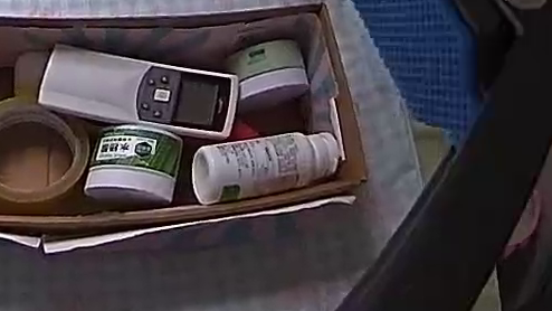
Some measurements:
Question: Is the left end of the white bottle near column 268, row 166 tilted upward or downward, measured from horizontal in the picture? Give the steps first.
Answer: Ends: left column 192, row 176; right column 343, row 152
Result: Downward.

